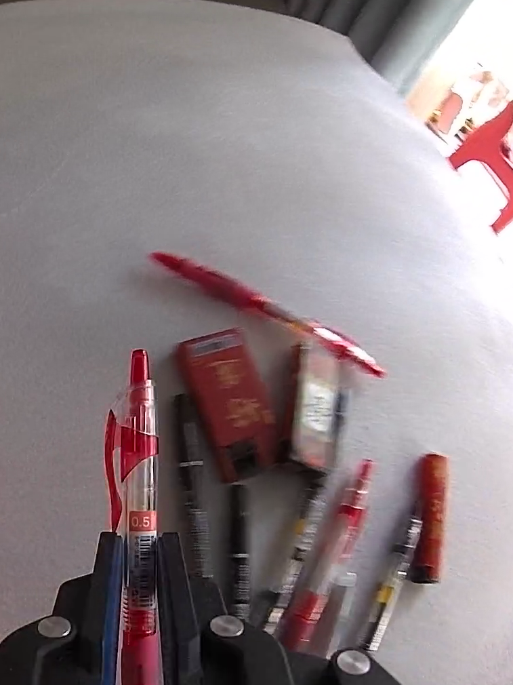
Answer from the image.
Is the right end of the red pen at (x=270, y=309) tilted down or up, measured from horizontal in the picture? Down
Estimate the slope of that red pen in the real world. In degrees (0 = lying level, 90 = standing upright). 0 deg
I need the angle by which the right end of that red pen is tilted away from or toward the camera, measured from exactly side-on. 8 deg away from the camera
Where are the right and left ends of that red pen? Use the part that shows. (x=385, y=373) and (x=150, y=255)
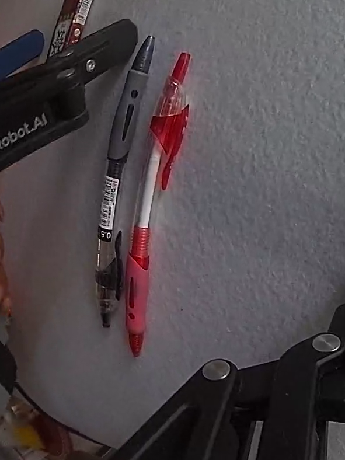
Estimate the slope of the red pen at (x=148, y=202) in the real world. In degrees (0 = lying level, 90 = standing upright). 2 deg
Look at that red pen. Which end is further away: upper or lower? The lower end
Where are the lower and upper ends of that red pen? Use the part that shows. (x=133, y=356) and (x=192, y=54)
